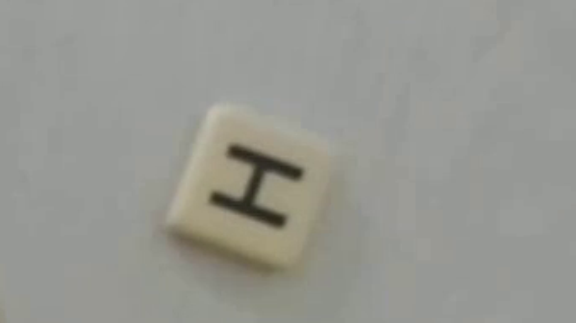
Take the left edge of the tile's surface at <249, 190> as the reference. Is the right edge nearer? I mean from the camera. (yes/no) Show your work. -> Normal (right, down, forward): (0.41, -0.16, -0.90)
Result: No
